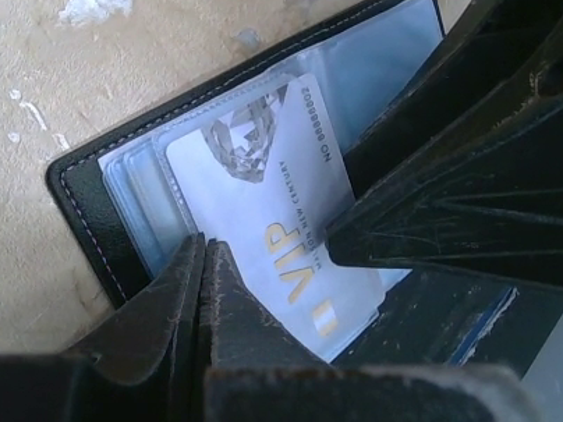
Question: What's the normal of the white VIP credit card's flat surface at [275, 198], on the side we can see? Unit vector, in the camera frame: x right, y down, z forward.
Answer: x=0.54, y=0.11, z=-0.84

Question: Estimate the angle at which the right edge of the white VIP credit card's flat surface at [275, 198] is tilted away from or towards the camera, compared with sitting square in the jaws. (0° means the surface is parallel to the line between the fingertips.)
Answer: 27 deg away

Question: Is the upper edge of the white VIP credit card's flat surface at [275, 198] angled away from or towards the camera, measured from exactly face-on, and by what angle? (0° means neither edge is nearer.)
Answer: 6 deg towards

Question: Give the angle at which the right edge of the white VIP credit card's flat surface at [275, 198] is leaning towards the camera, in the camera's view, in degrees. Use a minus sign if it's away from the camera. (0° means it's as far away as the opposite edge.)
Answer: -32

